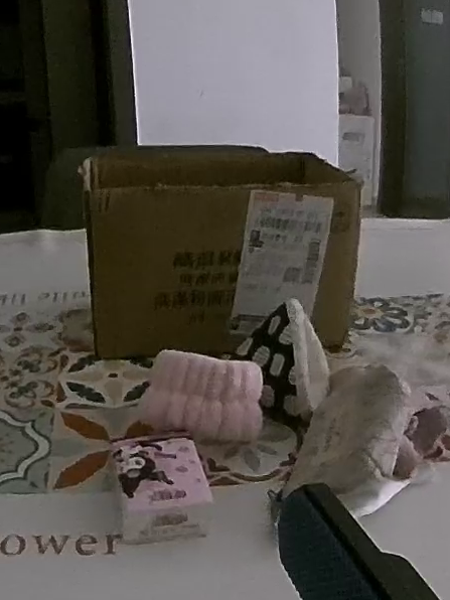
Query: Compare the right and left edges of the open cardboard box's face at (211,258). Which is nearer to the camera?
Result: the left edge
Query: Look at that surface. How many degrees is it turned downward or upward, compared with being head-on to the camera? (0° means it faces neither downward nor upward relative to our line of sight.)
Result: downward by 21 degrees
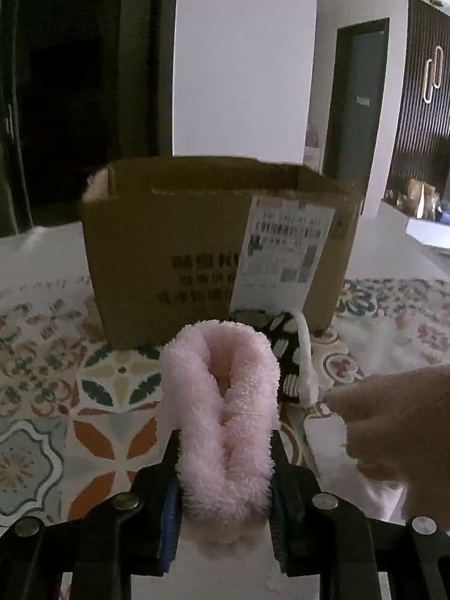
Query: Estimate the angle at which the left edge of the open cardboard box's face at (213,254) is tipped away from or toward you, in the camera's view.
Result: toward me by 10 degrees
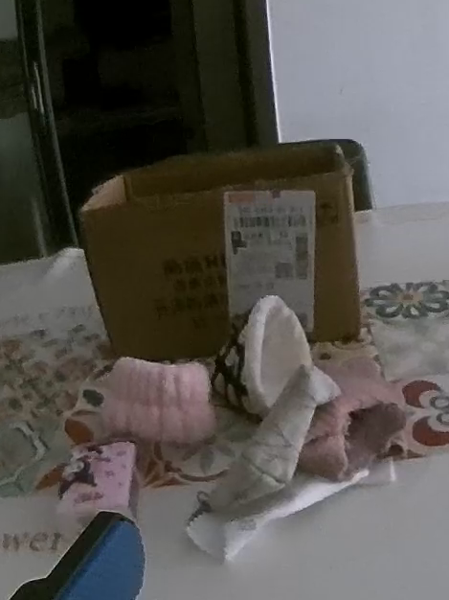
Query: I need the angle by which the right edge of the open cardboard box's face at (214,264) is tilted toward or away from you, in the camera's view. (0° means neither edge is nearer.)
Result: toward me by 7 degrees
